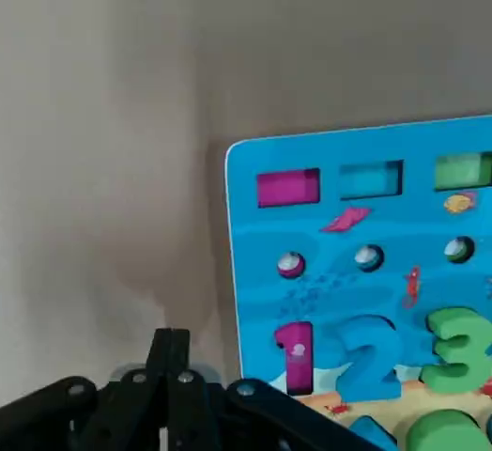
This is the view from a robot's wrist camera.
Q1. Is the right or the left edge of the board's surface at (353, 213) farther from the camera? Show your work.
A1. Normal (right, down, forward): (0.14, 0.23, -0.96)
Result: The right edge

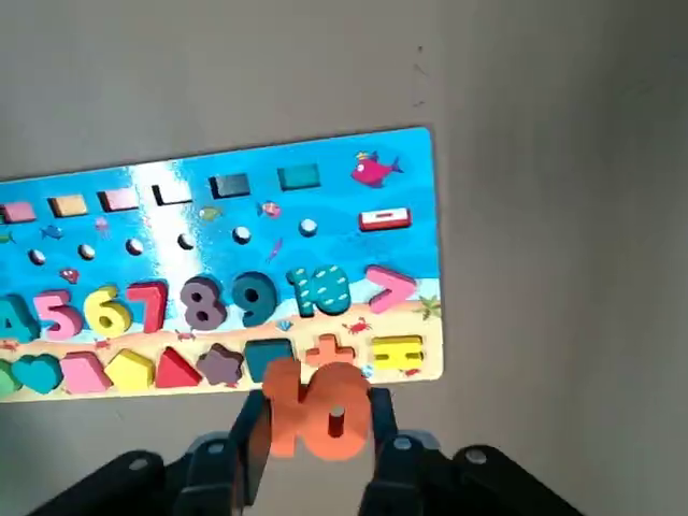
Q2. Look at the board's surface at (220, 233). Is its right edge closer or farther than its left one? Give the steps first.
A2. Normal (right, down, forward): (-0.08, 0.36, -0.93)
Result: Closer

